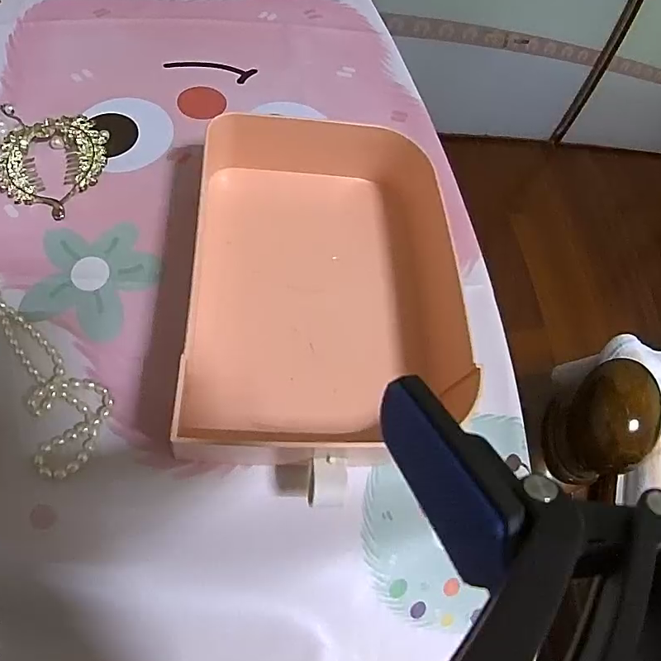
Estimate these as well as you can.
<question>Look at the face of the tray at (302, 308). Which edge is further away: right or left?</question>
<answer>the right edge</answer>
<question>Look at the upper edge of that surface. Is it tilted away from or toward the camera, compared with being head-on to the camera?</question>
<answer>away from the camera</answer>
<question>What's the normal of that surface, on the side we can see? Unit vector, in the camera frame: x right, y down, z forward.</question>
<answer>[0.25, -0.37, -0.89]</answer>
